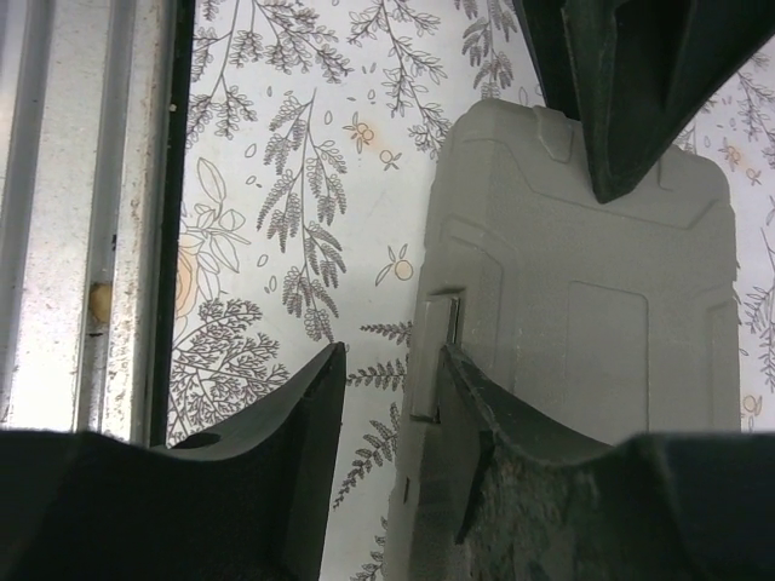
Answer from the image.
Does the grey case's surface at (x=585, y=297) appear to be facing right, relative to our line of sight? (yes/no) Yes.
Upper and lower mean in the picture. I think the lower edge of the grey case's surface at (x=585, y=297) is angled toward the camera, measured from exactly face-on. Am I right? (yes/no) Yes.
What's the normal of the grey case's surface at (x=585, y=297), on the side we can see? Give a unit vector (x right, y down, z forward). [0.21, -0.19, -0.96]
